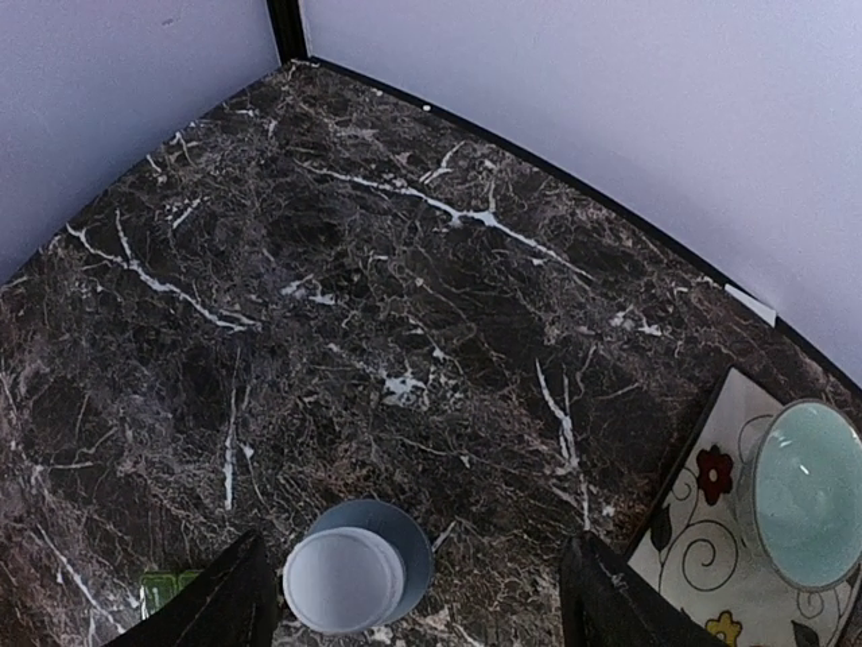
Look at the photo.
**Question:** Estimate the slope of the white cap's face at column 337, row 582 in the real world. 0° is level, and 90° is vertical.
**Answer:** 5 deg.

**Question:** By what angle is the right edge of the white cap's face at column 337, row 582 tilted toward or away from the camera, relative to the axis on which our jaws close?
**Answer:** Toward by 3 deg.

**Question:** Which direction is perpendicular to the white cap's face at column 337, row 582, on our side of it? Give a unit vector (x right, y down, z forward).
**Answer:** (-0.03, -0.40, -0.92)

